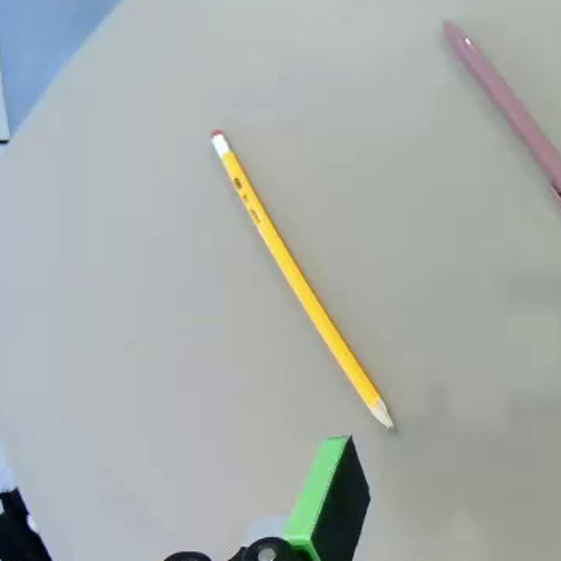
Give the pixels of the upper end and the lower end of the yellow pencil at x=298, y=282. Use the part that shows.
x=213, y=132 and x=392, y=428
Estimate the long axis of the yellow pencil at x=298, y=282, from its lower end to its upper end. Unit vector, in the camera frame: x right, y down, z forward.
(-0.48, -0.79, 0.37)
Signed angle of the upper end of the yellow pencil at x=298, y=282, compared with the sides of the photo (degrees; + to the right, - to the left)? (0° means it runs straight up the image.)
-31
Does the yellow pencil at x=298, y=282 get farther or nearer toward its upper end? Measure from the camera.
Farther.
